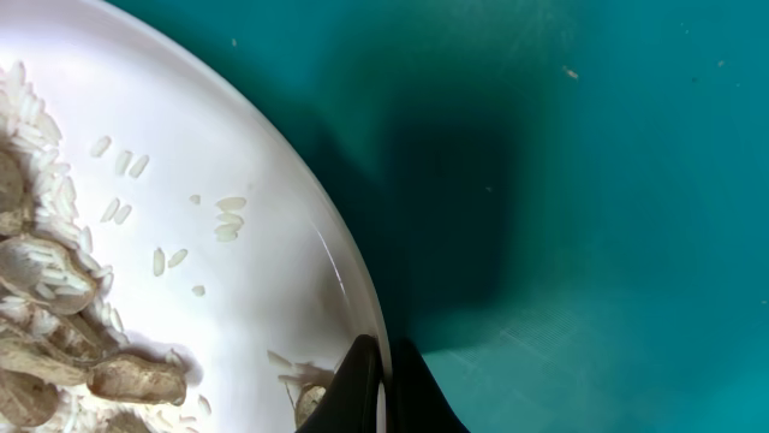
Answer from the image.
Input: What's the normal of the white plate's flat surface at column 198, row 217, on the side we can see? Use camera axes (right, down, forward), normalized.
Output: (-0.08, 0.19, -0.98)
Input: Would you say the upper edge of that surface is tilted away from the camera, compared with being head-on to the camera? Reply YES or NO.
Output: NO
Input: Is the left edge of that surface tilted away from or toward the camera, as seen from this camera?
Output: away
